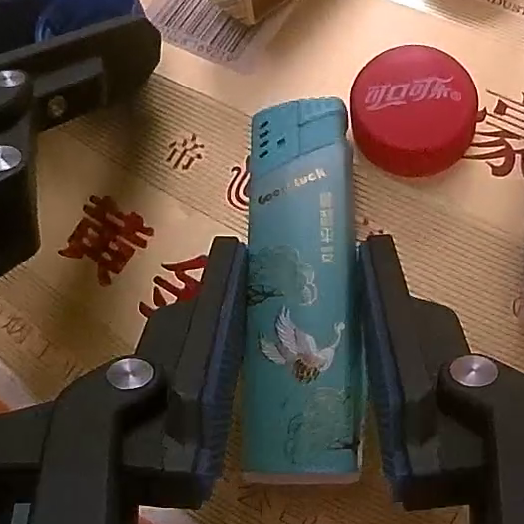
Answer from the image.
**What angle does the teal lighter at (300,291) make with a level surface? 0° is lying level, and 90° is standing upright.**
5 deg

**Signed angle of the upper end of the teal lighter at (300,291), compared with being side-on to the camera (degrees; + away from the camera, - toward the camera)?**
14

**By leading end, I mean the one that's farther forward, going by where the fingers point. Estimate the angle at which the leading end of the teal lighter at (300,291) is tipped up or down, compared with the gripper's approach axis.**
Up by 45 deg

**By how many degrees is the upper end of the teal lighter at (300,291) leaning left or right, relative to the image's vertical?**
0 deg

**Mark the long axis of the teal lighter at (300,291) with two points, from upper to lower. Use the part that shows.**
(299,97) and (302,482)

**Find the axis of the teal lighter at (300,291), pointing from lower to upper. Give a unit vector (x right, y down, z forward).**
x=0.02, y=-0.97, z=0.26

